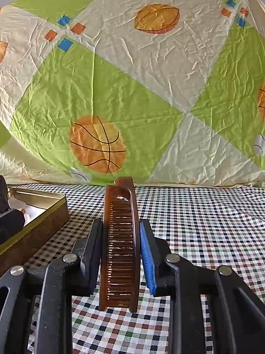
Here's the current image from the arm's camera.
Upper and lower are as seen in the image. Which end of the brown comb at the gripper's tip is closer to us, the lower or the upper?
The lower end.
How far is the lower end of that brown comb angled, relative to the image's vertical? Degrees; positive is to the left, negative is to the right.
0
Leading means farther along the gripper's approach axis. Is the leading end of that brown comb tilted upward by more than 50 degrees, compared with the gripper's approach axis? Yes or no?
No.
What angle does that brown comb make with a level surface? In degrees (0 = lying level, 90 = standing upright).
35 degrees.
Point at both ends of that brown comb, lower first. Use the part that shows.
120,312 and 119,177
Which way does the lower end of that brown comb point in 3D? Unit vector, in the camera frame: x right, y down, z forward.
[0.05, 0.80, -0.60]
